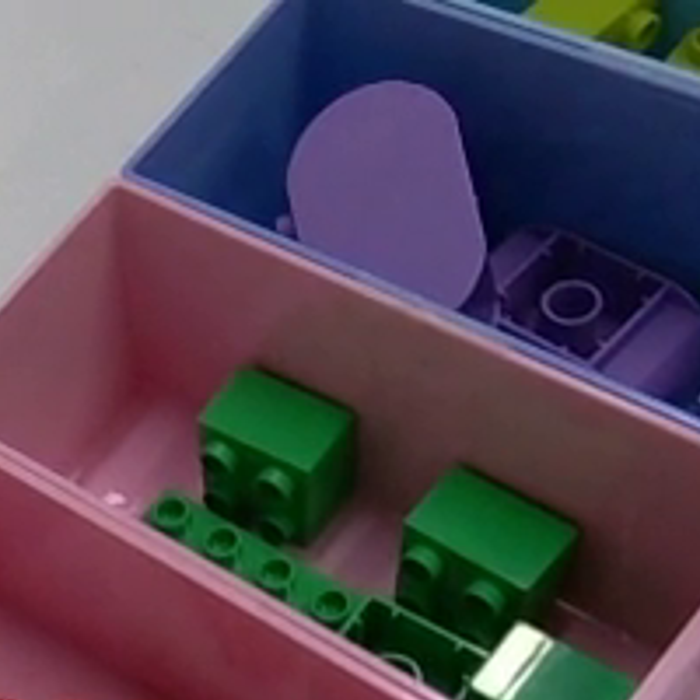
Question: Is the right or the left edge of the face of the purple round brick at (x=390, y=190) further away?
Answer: The left edge

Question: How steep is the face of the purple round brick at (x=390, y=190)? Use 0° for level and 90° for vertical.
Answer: 18 degrees

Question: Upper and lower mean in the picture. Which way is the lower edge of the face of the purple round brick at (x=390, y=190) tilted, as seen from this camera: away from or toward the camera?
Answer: Toward the camera

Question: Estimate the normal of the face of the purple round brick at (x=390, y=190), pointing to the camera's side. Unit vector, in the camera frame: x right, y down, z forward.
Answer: (-0.18, -0.42, -0.89)

